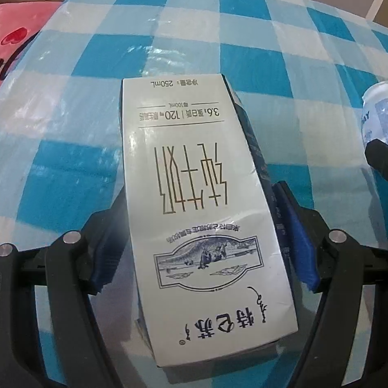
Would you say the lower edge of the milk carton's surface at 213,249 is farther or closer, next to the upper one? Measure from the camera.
closer

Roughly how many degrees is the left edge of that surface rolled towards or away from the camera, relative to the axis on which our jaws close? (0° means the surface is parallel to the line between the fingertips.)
towards by 2 degrees

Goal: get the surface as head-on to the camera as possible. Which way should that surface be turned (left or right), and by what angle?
turn it left by 5 degrees

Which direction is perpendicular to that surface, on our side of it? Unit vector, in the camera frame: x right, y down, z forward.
(0.02, -0.43, -0.90)

